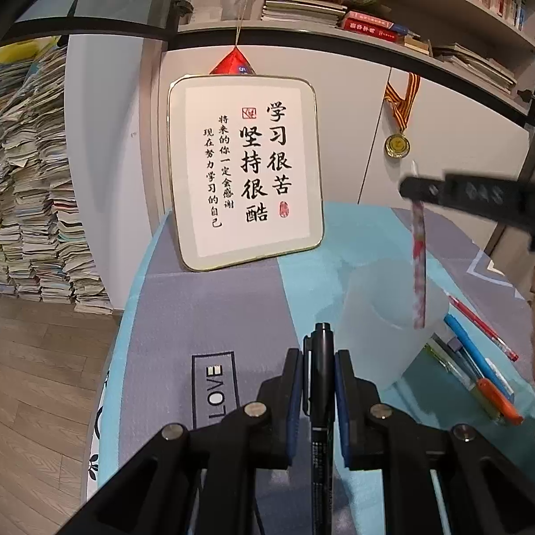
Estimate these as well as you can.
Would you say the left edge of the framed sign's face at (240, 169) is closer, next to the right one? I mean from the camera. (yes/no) yes
